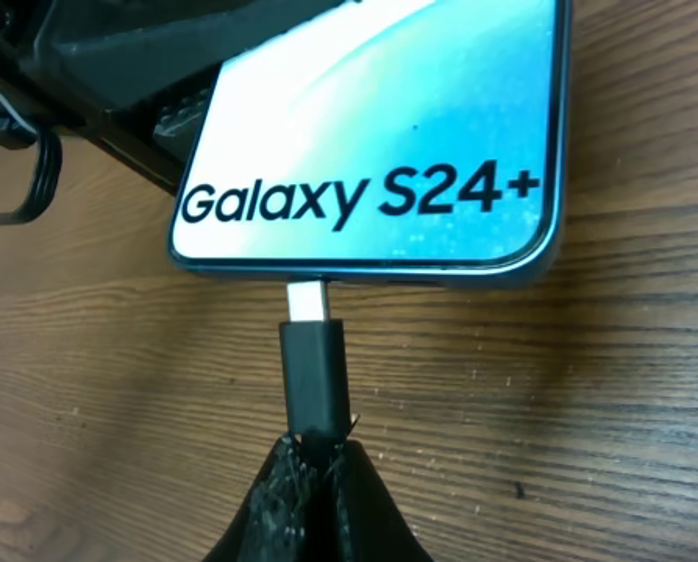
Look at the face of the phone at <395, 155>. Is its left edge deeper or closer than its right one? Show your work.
Normal (right, down, forward): (-0.38, -0.32, -0.87)
Result: Deeper
